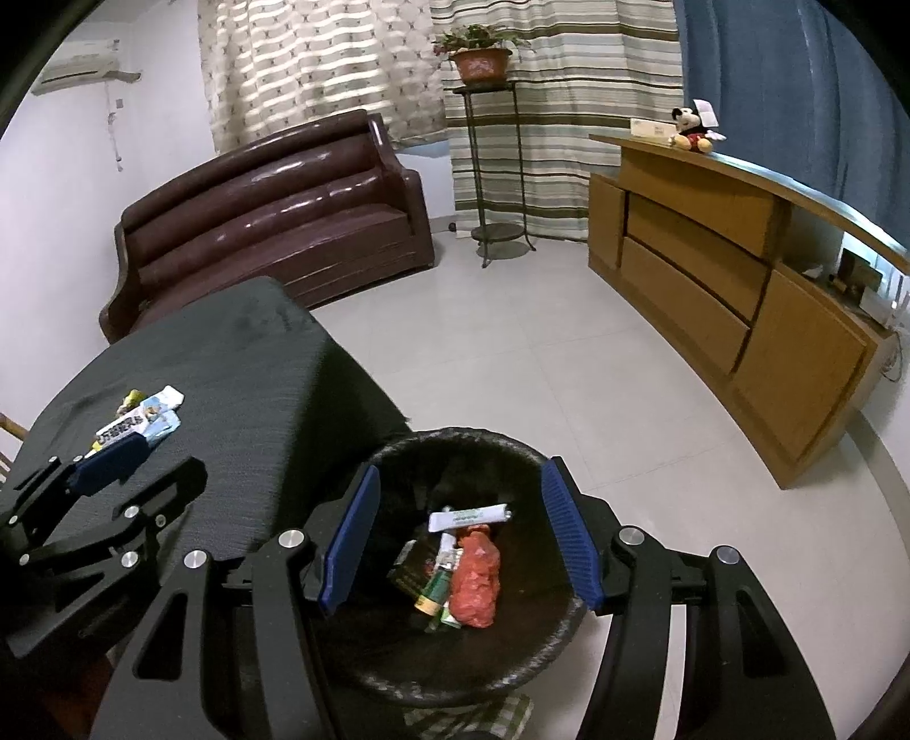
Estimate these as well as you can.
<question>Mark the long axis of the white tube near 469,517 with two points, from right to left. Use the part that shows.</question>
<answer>510,511 and 428,522</answer>
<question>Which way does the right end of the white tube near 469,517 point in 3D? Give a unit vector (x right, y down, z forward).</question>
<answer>x=0.81, y=-0.33, z=-0.49</answer>
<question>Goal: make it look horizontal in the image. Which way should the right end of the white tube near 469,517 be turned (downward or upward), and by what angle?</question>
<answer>turn it down by 7 deg</answer>
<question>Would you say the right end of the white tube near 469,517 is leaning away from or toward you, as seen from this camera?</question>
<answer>toward</answer>
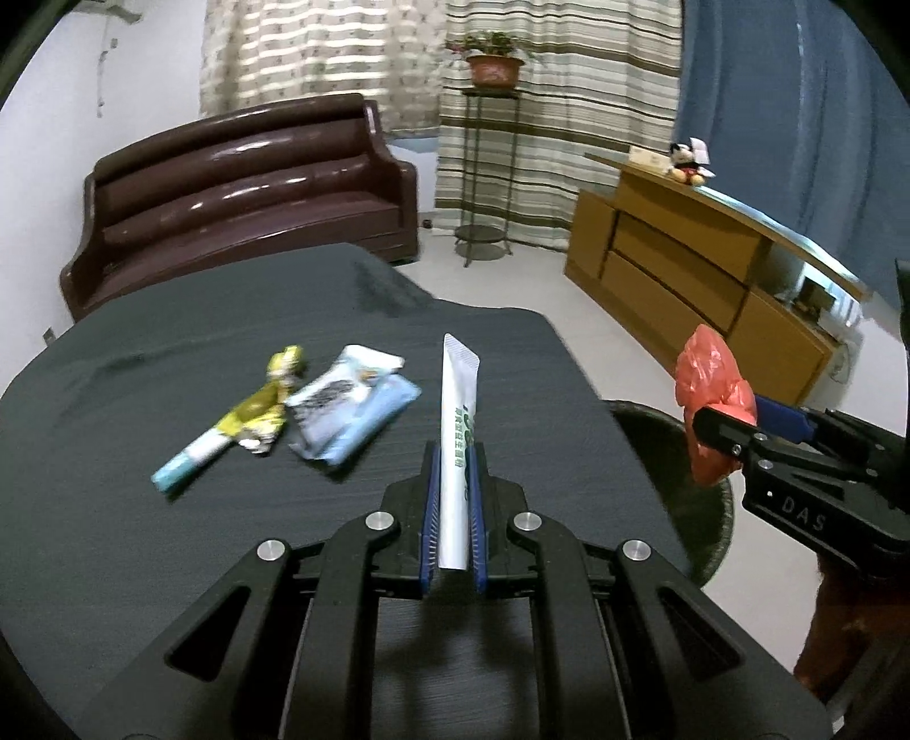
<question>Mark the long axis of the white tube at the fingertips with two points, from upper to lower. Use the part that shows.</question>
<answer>461,334 and 451,569</answer>
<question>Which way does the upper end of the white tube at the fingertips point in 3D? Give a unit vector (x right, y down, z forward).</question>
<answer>x=0.04, y=-0.65, z=0.76</answer>
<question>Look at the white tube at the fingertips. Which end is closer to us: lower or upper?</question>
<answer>lower</answer>
